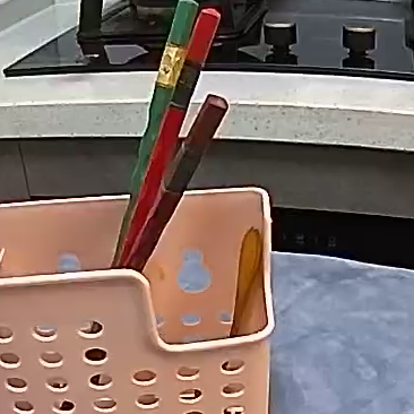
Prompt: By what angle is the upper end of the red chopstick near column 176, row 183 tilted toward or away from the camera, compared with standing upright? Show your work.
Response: Ends: upper column 220, row 97; lower column 132, row 270
Axis, lower to upper (right, down, forward): [0.40, -0.71, -0.58]
Up: [-0.05, -0.88, -0.47]
Result: 14° toward

